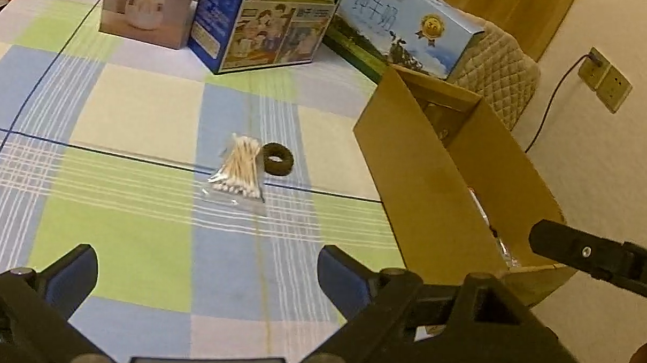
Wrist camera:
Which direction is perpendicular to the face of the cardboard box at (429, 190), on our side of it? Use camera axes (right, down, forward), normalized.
[-0.89, -0.09, -0.45]

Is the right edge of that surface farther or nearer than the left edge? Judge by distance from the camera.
nearer

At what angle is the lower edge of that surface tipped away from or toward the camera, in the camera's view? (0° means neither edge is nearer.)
6° toward

